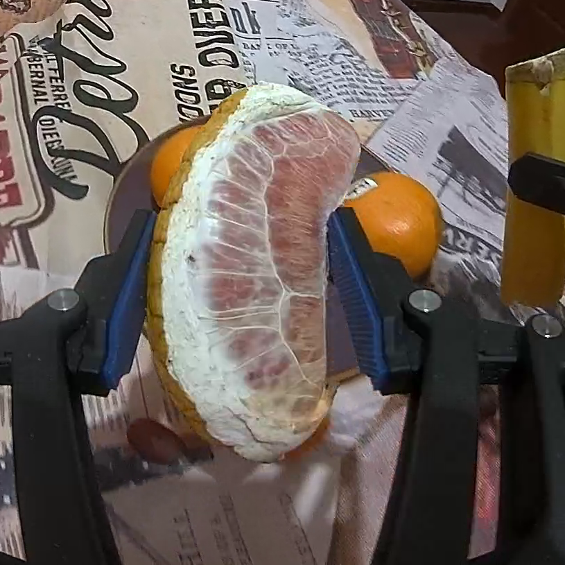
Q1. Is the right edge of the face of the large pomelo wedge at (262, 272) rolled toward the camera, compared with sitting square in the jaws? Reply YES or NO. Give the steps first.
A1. Normal (right, down, forward): [0.57, -0.17, -0.80]
Line between the fingertips: [1.00, -0.02, 0.09]
Result: NO

